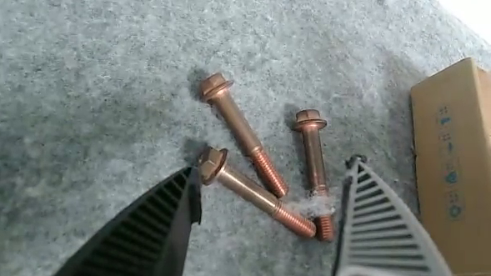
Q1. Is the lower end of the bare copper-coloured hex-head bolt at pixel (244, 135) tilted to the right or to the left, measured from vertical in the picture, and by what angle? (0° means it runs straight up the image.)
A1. 33° right

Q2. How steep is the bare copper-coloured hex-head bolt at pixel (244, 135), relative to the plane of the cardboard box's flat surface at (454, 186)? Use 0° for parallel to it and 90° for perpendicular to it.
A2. 45°

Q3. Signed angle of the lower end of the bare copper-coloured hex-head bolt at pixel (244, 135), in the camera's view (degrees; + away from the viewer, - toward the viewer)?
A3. 1

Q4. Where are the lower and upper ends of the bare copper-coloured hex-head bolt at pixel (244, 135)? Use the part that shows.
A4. (283, 195) and (207, 77)

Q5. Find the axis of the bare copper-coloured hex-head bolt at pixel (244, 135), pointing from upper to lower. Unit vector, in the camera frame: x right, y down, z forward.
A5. [0.54, 0.84, 0.02]

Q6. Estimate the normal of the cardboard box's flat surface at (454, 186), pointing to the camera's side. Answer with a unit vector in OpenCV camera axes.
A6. [-0.87, -0.28, -0.41]

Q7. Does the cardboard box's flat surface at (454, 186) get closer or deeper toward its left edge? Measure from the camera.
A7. deeper

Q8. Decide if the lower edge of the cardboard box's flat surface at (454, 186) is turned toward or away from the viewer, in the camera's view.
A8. toward

